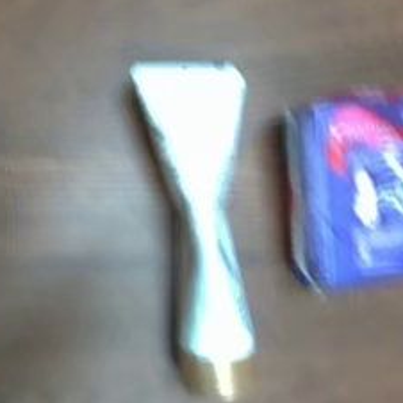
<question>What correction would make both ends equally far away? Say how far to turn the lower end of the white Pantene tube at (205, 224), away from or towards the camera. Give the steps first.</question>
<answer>Ends: lower (223, 399); upper (187, 56)
Axis, upper to lower (right, down, forward): [0.10, 0.99, -0.08]
Result: turn it 3 degrees away from the camera</answer>
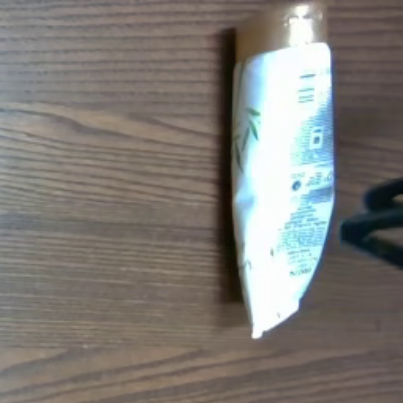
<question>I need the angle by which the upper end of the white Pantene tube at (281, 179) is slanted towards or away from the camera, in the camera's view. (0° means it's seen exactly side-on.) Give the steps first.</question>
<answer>Ends: upper (283, 5); lower (280, 338)
Axis, lower to upper (right, down, forward): [-0.06, -0.99, -0.15]
Result: 8 degrees towards</answer>
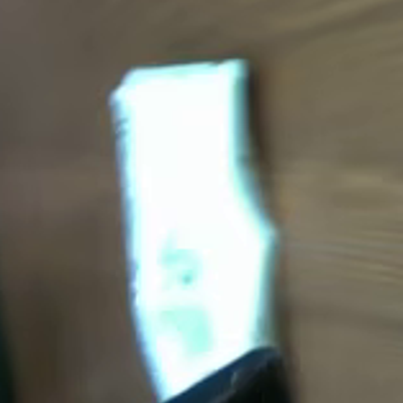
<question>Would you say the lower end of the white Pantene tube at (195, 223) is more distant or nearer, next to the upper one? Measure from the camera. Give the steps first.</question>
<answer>Ends: lower (217, 386); upper (173, 65)
Axis, upper to lower (right, down, forward): [0.14, 0.97, 0.17]
Result: more distant</answer>
